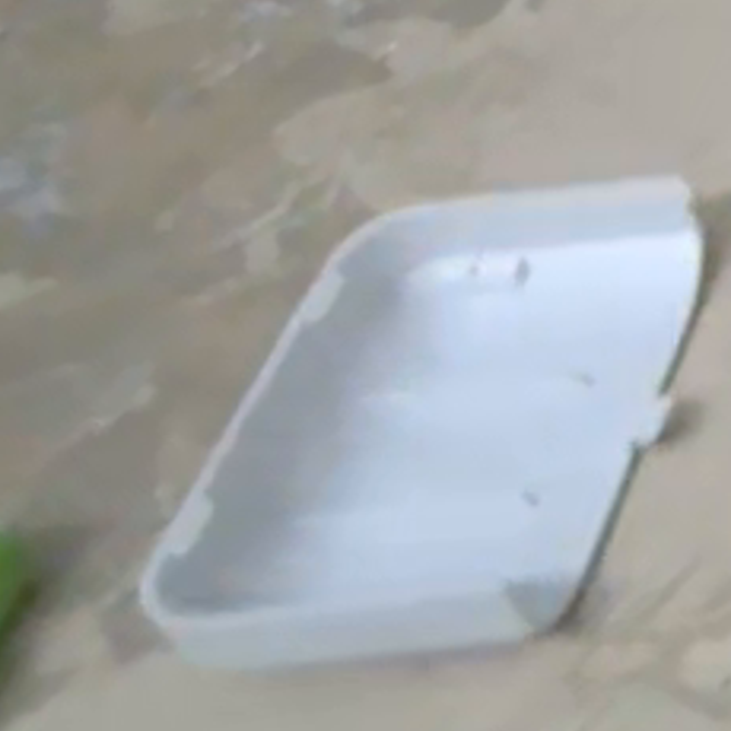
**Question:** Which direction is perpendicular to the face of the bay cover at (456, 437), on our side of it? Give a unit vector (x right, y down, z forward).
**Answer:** x=-0.29, y=-0.66, z=-0.69

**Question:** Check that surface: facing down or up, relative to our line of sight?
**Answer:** Up.

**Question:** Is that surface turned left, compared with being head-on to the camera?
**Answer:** Yes.

